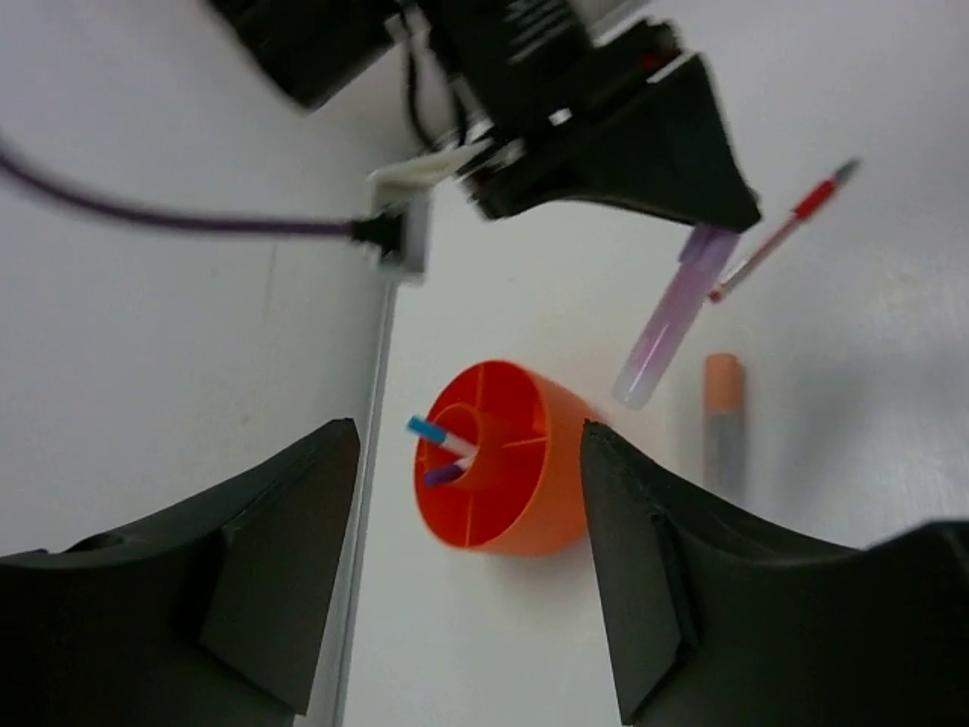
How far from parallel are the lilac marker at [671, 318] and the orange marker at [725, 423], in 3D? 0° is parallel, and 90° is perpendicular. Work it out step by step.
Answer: Ends: lower [625, 405]; upper [721, 226]
Axis, upper to lower (right, down, forward): x=-0.45, y=0.89, z=0.10
Other ends: upper [725, 353]; lower [724, 495]
Other axis, lower to upper: x=0.10, y=-0.97, z=0.23
Result: 29°
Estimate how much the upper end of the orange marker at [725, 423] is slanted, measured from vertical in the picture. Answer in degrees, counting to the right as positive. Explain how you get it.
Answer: Ends: upper [725, 353]; lower [724, 495]
Result: 0
